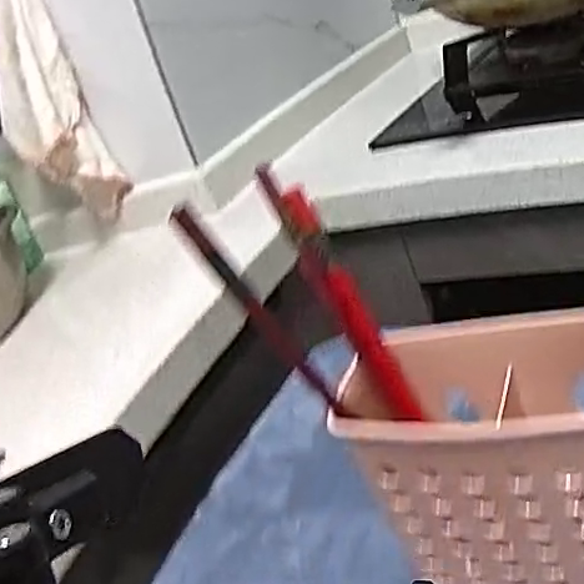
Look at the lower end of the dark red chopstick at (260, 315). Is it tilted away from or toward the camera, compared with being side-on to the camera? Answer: Away
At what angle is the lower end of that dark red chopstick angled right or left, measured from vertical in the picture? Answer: 39° right
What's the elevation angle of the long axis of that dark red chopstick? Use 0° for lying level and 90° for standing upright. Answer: 77°
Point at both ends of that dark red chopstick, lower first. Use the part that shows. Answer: (349, 421) and (175, 207)
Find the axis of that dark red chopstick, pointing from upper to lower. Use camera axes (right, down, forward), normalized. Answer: [0.59, 0.74, 0.33]
